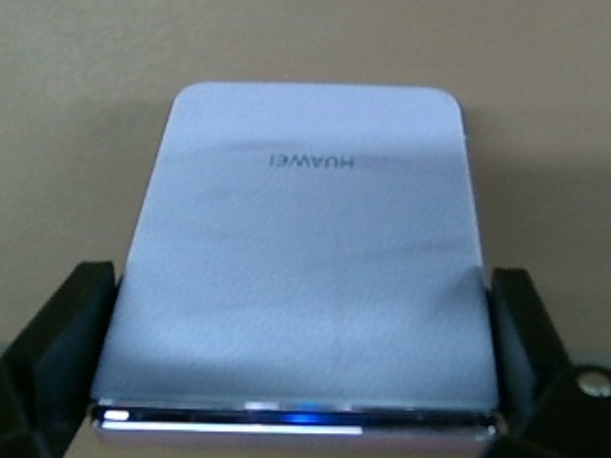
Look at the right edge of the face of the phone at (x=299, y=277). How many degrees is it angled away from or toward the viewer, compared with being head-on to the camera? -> Toward the viewer by 2°.
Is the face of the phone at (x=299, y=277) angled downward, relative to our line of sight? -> No.
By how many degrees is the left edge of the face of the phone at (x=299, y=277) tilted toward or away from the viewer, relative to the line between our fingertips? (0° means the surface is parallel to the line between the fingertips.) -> Toward the viewer by 2°.
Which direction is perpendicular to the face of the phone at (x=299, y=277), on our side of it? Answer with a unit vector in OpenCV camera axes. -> [-0.02, -0.60, -0.80]
